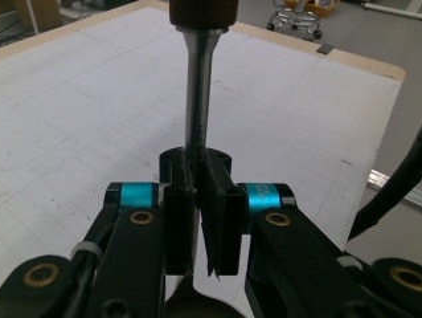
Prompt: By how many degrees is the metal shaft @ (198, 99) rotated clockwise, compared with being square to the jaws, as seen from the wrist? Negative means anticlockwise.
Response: 0

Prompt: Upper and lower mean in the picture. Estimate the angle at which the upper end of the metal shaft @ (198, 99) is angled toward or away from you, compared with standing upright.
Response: 28° away

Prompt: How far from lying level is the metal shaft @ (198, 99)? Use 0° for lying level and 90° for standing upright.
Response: 62°

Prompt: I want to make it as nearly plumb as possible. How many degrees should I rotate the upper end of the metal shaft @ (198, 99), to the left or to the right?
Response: turn it 5° right

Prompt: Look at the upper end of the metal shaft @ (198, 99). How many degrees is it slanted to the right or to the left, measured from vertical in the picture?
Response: 2° right

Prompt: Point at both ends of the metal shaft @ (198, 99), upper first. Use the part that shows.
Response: (200, 28) and (195, 165)

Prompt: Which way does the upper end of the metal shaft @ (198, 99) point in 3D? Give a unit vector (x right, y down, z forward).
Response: [0.05, -0.96, -0.28]

